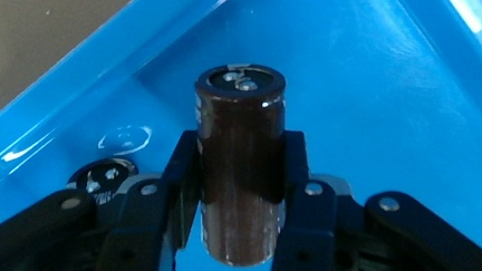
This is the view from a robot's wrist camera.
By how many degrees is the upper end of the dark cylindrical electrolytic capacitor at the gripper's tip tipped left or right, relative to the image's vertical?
left by 1°

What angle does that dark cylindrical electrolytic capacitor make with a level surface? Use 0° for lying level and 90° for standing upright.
2°

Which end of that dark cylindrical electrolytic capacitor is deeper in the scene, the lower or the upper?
lower

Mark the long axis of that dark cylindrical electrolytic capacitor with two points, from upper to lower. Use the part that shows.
(239,64) and (242,266)

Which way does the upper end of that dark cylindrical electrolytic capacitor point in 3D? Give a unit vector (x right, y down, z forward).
[-0.02, -0.87, -0.49]

